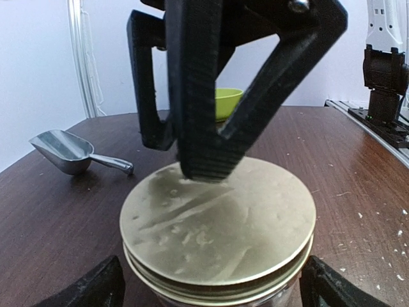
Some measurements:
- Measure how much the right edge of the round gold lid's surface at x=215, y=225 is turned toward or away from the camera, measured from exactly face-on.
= toward the camera by 3°
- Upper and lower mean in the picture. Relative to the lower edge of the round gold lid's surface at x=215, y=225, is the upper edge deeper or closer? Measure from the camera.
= deeper
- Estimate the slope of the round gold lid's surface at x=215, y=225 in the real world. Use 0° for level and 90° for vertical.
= 6°
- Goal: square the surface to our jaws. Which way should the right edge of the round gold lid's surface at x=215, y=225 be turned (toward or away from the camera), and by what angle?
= turn it away from the camera by 3°
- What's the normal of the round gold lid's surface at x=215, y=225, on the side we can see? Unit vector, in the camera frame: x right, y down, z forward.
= (-0.07, -0.85, -0.53)
